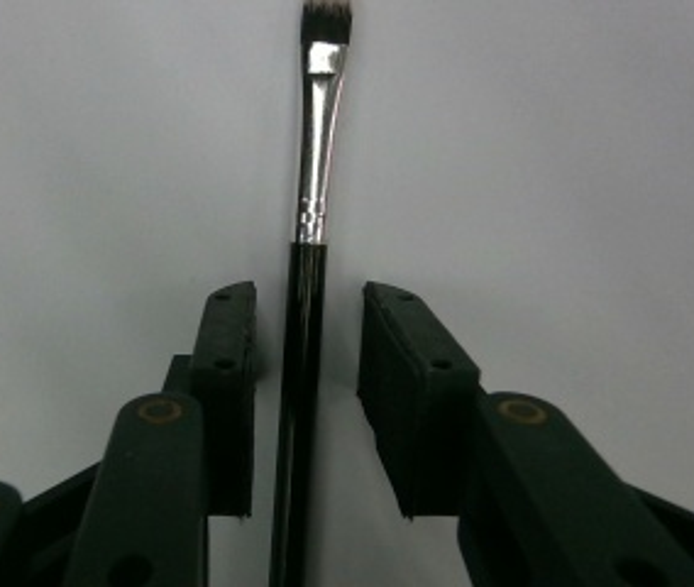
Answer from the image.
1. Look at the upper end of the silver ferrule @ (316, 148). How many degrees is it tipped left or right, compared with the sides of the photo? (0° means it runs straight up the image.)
Right by 5°.
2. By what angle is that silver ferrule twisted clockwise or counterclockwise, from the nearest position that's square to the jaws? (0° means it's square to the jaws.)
Clockwise by 4°.
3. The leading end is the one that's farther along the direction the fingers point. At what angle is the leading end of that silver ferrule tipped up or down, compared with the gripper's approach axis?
Up by 75°.
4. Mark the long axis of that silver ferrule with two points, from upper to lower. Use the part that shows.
(325, 43) and (309, 244)
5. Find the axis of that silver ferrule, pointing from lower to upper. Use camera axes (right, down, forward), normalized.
(0.08, -1.00, -0.03)
